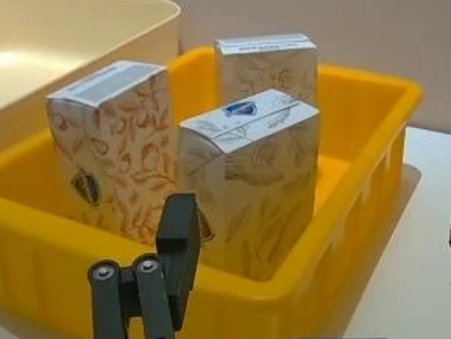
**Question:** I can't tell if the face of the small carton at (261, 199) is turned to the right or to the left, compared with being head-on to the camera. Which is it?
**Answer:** right

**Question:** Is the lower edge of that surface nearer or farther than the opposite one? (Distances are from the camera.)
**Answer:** farther

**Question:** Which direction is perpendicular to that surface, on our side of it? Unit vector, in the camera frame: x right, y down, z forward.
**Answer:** [0.64, 0.41, -0.65]

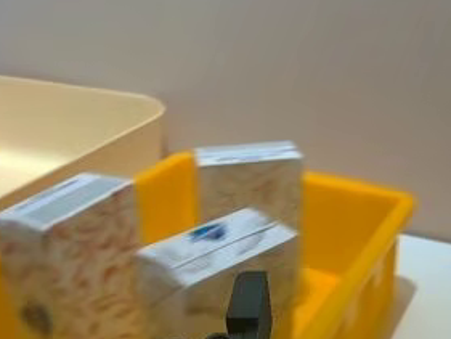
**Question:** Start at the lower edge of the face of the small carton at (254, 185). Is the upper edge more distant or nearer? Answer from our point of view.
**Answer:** nearer

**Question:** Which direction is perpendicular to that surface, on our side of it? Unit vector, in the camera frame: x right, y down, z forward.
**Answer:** [0.15, 0.33, -0.93]

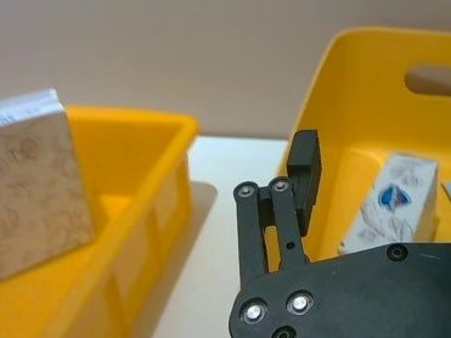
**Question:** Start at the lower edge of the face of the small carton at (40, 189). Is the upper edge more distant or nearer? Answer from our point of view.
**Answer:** nearer

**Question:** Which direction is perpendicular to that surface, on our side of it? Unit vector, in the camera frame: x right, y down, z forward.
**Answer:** [0.39, 0.49, -0.78]

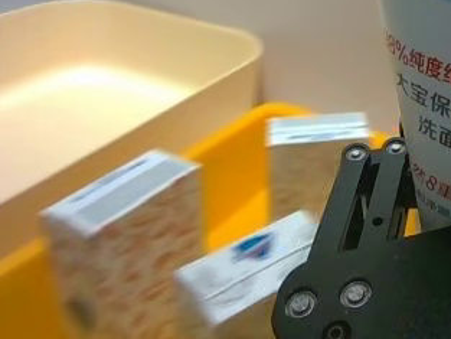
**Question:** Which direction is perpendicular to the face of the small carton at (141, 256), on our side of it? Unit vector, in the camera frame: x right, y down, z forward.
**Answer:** [0.74, 0.29, -0.61]

